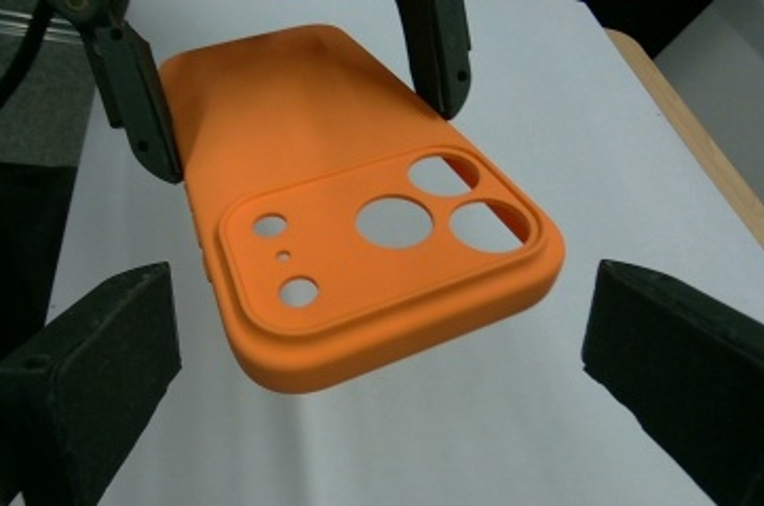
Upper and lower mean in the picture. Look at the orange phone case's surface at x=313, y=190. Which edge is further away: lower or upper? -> Upper
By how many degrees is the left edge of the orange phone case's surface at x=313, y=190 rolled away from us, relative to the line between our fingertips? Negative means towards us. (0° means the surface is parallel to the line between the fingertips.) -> 3
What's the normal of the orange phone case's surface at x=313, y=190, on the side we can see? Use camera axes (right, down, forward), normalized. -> [0.01, -0.69, -0.72]
